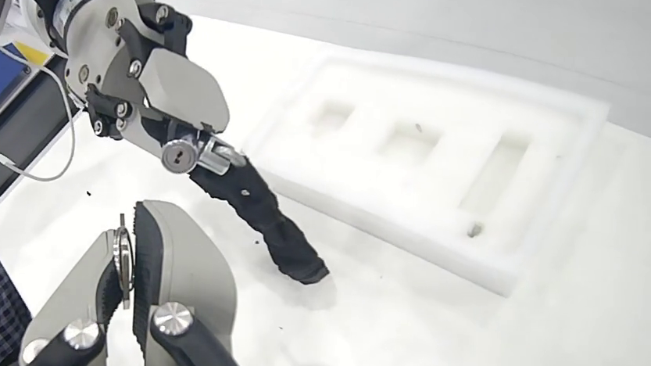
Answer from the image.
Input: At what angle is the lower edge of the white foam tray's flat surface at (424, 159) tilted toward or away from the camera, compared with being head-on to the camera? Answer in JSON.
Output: {"direction": "toward", "degrees": 35}
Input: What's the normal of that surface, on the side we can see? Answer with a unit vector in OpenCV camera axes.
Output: [-0.07, -0.54, -0.84]
